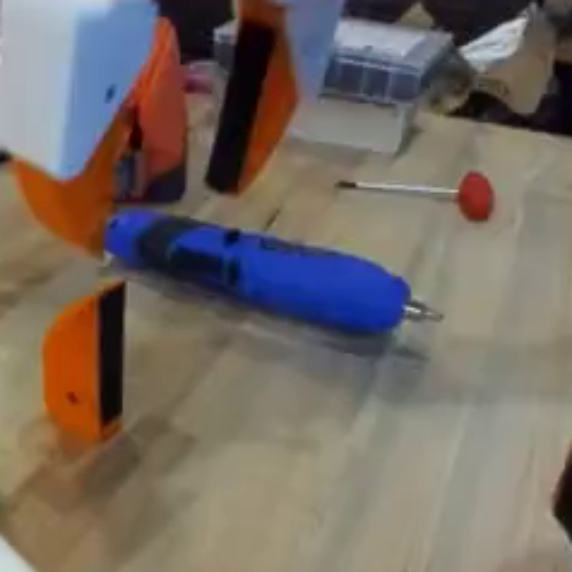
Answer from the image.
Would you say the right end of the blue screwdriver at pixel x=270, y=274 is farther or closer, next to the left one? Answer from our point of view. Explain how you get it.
Ends: right x=439, y=323; left x=106, y=228
Axis, left to right (right, down, forward): [0.92, 0.27, -0.29]
Result: closer
